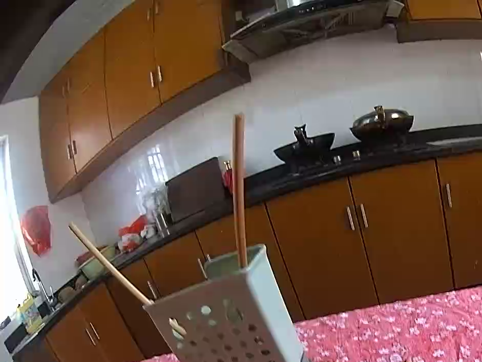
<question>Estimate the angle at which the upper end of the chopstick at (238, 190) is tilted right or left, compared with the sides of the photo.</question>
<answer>1 degree left</answer>
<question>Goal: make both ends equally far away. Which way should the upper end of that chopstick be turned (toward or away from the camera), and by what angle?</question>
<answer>Turn it 26 degrees away from the camera</answer>
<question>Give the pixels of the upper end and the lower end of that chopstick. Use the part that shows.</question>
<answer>(240, 113) and (244, 268)</answer>
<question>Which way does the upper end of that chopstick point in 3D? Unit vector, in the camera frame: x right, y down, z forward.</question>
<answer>(-0.06, -0.92, -0.38)</answer>
